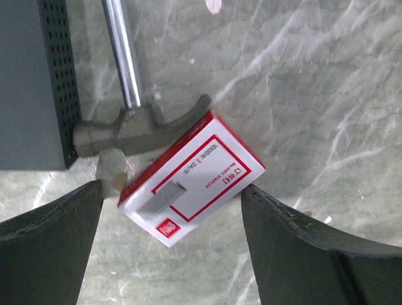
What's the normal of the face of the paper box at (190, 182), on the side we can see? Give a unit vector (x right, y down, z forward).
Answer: x=0.07, y=0.40, z=-0.91
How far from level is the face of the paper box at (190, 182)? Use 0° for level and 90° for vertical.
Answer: 1°.
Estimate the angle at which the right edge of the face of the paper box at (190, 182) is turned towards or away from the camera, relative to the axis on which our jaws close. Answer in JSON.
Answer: {"direction": "away", "degrees": 1}
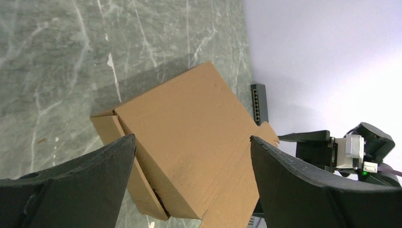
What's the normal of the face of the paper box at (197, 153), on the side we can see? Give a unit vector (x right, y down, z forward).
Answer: x=0.64, y=-0.40, z=-0.66
